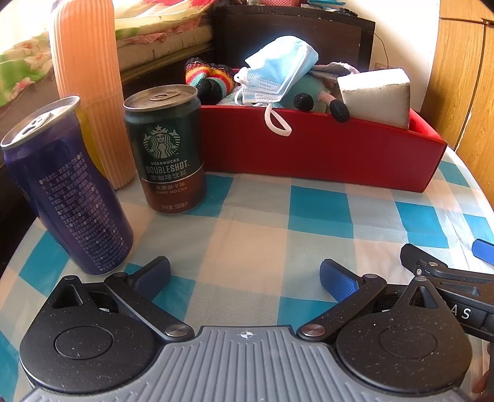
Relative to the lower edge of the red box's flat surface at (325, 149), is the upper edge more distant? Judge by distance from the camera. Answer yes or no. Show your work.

Normal (right, down, forward): (-0.10, 0.70, -0.71)
Result: no

